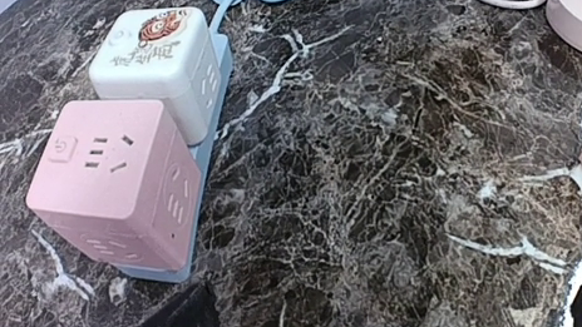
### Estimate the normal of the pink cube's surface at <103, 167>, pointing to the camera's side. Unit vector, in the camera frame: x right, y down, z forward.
[-0.12, -0.53, -0.84]

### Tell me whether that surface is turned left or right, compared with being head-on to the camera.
left

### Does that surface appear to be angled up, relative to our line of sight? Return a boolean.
true

